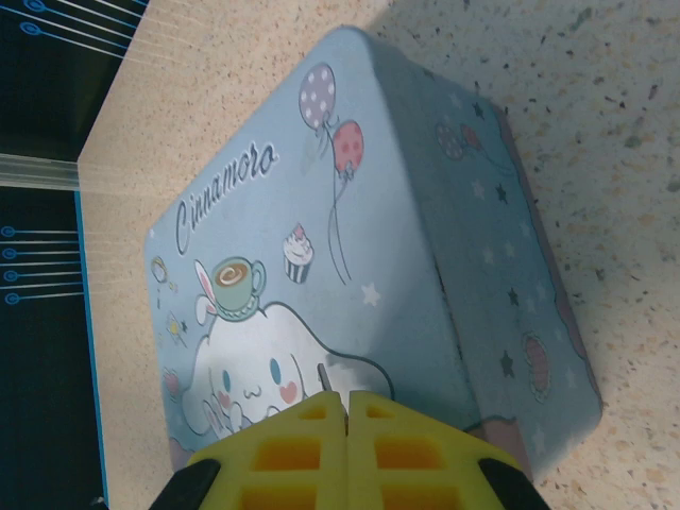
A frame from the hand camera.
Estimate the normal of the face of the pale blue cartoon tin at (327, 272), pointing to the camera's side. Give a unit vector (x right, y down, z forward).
(-0.73, 0.01, -0.69)
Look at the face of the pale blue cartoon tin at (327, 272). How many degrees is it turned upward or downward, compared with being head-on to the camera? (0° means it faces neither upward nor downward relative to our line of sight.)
3° down
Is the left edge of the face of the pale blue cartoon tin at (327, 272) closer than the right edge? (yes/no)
No
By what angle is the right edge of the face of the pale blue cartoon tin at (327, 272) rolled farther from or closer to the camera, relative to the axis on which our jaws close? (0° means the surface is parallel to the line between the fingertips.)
46° closer
